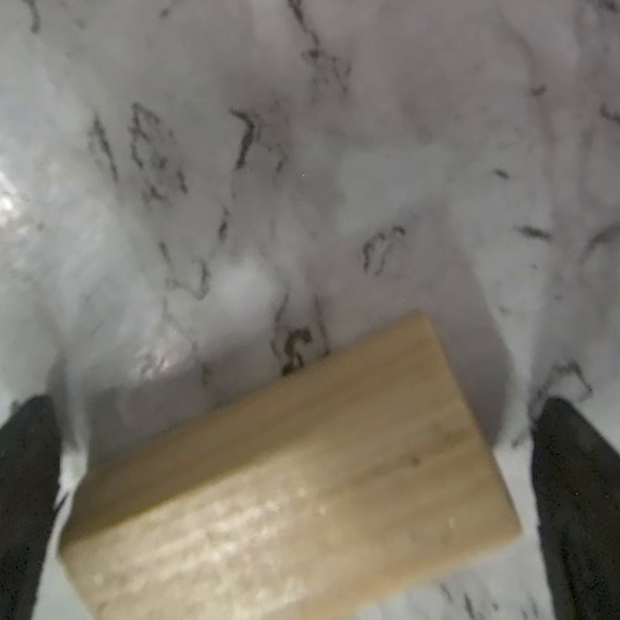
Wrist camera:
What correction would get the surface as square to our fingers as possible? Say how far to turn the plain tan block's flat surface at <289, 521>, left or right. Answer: Turn it right by 2°
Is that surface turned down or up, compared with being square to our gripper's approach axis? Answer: Up
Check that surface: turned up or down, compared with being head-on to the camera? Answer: Down
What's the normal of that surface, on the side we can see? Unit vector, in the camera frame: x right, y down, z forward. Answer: (0.01, 0.46, -0.89)
